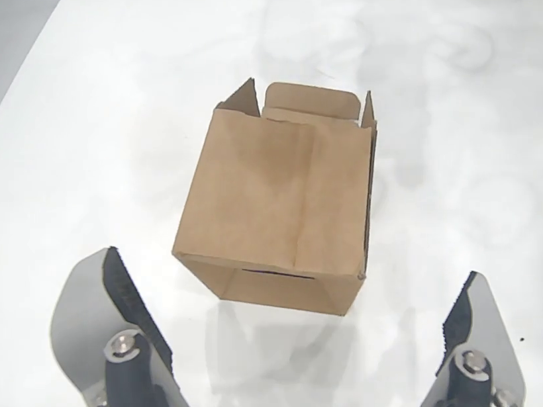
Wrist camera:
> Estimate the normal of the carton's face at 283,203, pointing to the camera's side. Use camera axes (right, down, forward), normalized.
(-0.06, -0.51, -0.86)
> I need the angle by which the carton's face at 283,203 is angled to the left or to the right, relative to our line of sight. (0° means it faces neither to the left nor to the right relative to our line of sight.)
2° to the left
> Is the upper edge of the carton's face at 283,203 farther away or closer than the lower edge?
farther away
